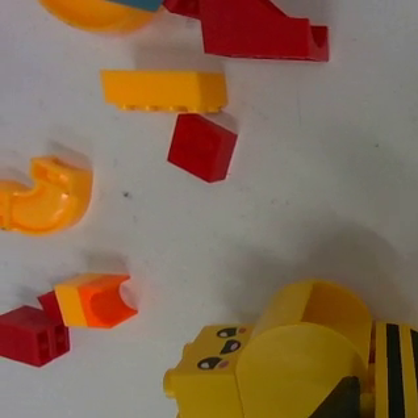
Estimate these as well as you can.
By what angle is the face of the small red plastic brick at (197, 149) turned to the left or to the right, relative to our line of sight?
left by 32 deg
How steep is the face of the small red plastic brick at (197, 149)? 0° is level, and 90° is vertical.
4 deg
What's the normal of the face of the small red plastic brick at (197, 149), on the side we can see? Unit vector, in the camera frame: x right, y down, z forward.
(-0.51, 0.14, -0.85)
